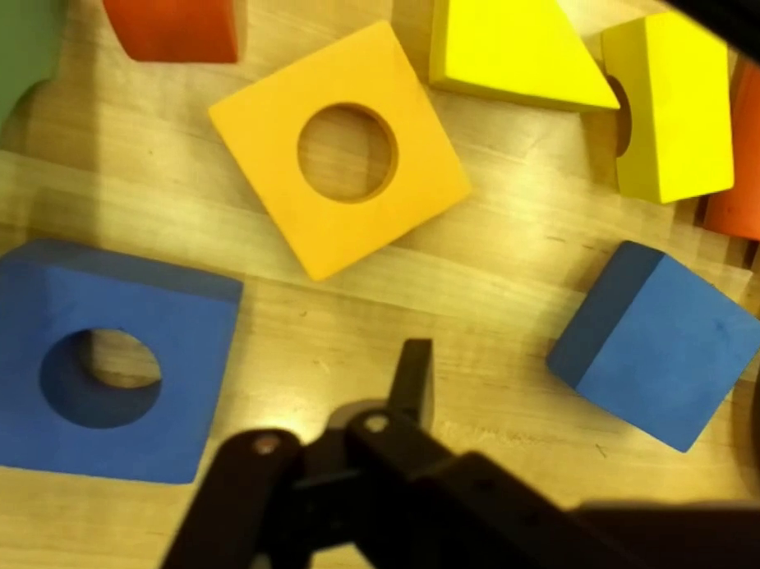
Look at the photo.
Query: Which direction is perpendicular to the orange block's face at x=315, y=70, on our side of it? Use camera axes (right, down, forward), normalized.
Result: (0.15, 0.19, -0.97)
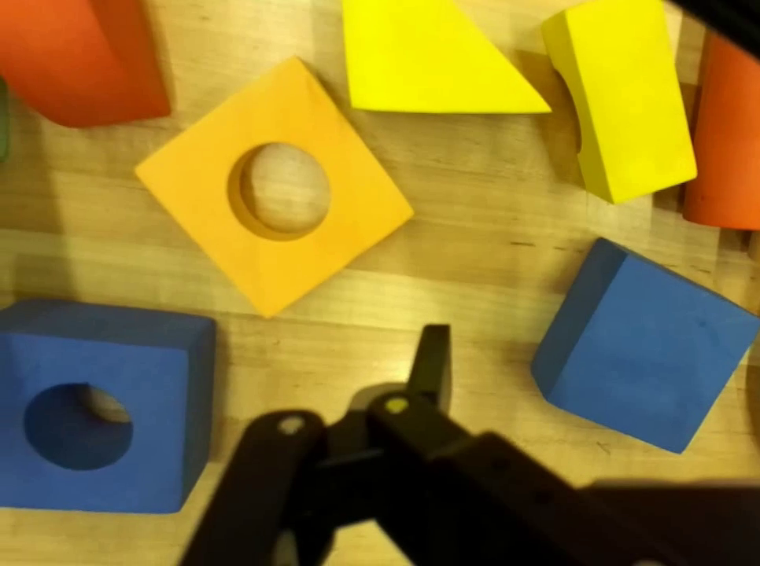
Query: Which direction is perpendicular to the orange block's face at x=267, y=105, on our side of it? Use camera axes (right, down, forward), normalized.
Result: (0.00, 0.23, -0.97)
